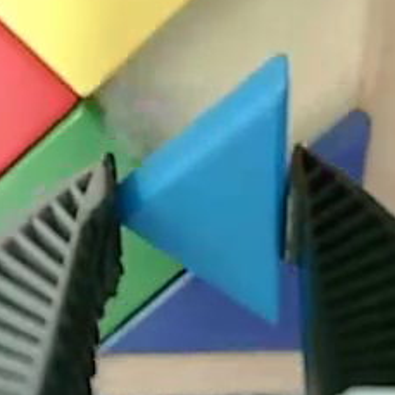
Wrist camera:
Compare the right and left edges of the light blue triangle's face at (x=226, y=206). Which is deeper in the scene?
the left edge

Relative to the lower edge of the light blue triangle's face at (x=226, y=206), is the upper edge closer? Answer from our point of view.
yes

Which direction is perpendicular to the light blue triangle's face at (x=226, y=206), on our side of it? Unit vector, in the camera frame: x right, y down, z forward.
x=-0.20, y=0.54, z=-0.82

